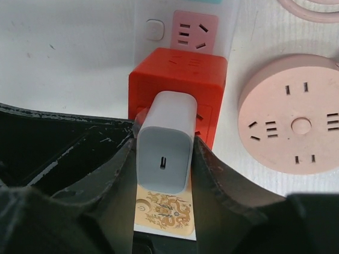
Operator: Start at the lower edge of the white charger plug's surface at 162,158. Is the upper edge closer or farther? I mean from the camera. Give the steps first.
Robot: Normal (right, down, forward): x=-0.16, y=0.45, z=-0.88
Result: closer
